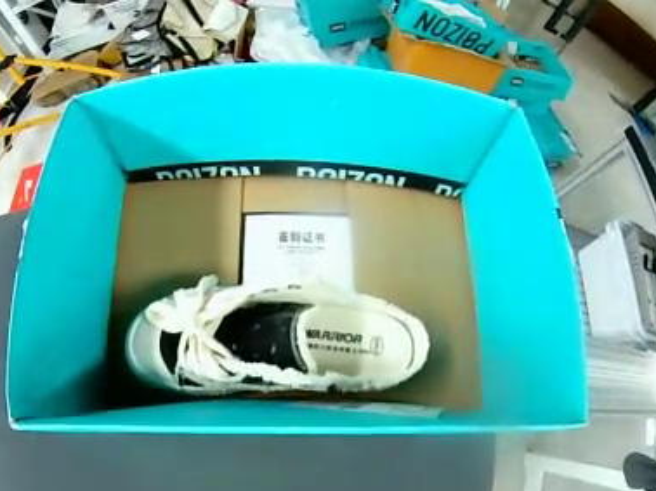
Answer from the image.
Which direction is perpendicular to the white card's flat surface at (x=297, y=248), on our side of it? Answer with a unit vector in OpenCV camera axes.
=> [0.09, -0.41, -0.91]
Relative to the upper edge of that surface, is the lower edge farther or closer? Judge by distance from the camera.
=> closer
